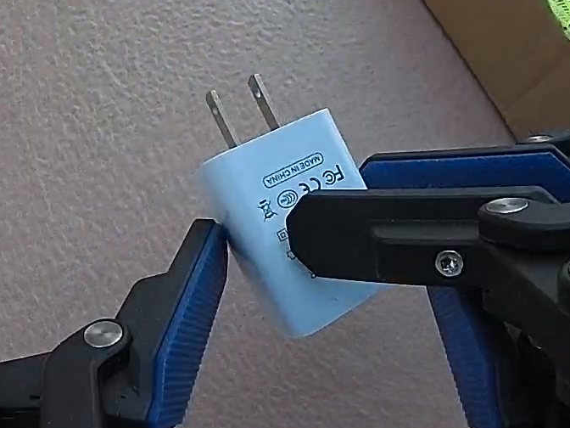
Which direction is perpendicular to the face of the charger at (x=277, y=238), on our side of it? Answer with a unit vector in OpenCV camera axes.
(0.25, -0.02, -0.97)
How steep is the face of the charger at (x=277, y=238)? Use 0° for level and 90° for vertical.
16°
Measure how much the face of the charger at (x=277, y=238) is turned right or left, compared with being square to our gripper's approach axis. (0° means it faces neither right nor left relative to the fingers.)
21° right
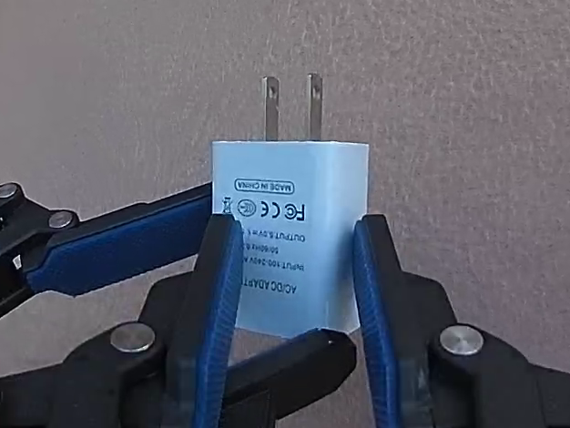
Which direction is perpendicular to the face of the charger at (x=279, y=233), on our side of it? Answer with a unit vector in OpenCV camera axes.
(-0.50, 0.05, -0.86)
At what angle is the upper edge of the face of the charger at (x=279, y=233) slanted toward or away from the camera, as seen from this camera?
6° toward
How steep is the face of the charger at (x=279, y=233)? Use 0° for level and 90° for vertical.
7°
